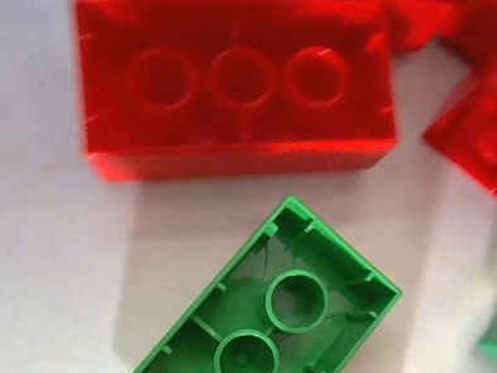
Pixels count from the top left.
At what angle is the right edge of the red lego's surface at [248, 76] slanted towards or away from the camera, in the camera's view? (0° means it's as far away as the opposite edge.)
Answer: away by 8 degrees
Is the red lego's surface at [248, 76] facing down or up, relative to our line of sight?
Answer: up
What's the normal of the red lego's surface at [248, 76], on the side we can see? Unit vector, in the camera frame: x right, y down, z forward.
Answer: x=0.11, y=-0.30, z=-0.95
